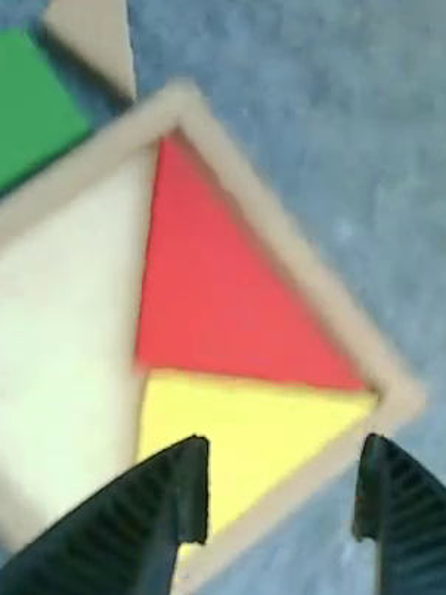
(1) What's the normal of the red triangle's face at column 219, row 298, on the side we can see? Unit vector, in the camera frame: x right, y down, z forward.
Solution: (0.12, -0.05, -0.99)
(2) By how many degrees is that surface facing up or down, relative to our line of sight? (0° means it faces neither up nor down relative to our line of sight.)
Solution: 3 deg up.
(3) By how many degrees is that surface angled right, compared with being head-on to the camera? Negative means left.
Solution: 7
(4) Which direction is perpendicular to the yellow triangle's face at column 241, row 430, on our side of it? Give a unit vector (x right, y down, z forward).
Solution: (0.12, 0.00, -0.99)
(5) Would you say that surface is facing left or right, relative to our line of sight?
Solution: Right.
